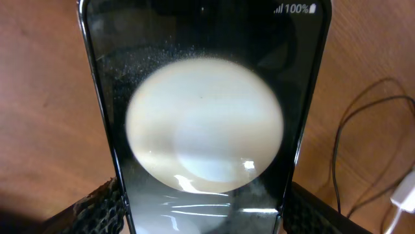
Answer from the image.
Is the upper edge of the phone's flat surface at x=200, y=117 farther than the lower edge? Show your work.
Normal (right, down, forward): [0.00, 0.39, -0.92]
Result: No
